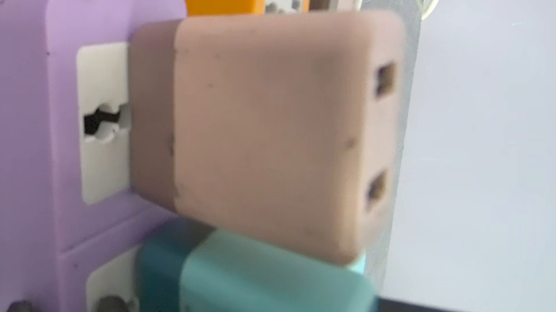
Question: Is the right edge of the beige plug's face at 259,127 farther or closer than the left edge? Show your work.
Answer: Normal (right, down, forward): [-0.29, 0.21, -0.93]
Result: Closer.

